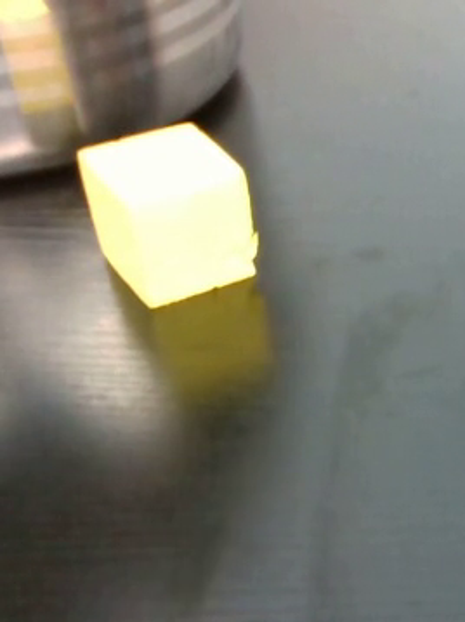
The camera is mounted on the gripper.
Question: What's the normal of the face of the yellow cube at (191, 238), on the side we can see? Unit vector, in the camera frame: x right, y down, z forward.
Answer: (0.34, 0.51, -0.79)

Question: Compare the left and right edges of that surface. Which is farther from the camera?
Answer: the right edge

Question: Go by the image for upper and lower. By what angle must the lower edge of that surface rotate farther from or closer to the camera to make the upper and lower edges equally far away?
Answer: turn it 29° closer to the camera

